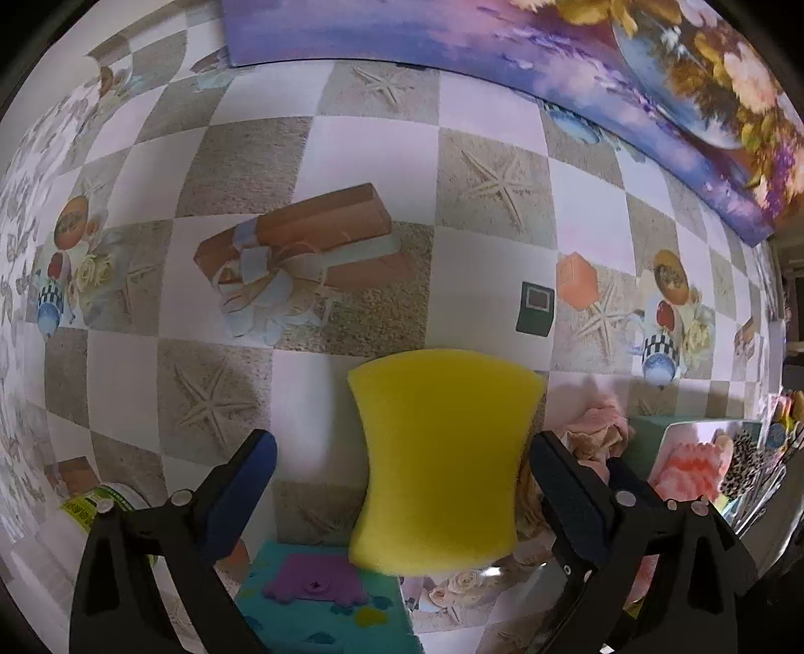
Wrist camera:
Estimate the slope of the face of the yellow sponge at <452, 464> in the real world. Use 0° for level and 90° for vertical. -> 1 degree
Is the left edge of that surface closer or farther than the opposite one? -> closer
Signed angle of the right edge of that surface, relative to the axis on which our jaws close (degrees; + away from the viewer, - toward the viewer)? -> 6
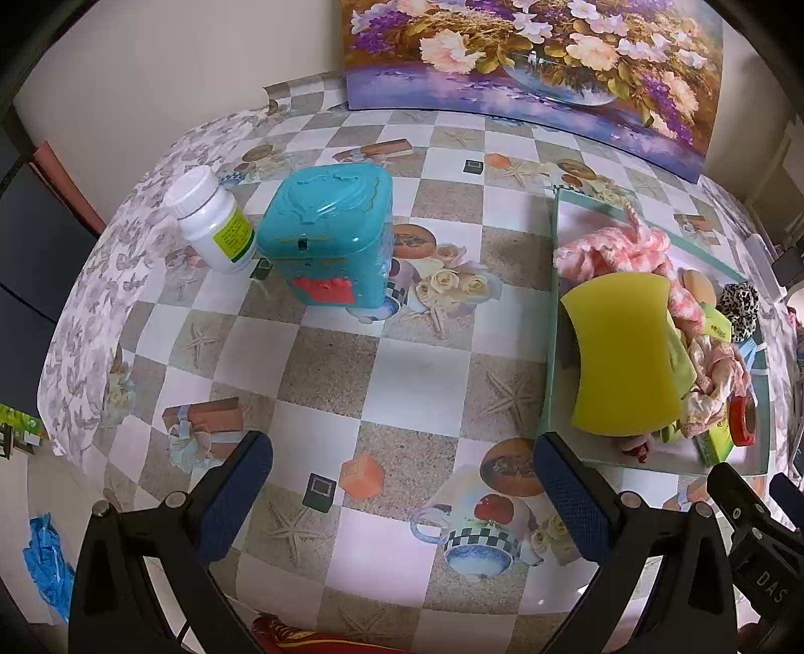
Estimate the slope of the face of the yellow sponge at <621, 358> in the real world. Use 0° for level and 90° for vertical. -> 41 degrees
